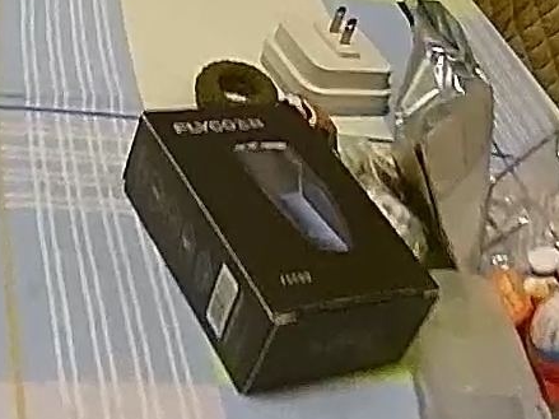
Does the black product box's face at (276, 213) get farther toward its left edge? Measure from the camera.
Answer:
nope
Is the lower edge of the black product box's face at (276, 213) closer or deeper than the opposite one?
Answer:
closer
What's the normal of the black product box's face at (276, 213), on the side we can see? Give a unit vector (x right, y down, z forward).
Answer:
[0.28, -0.76, -0.58]
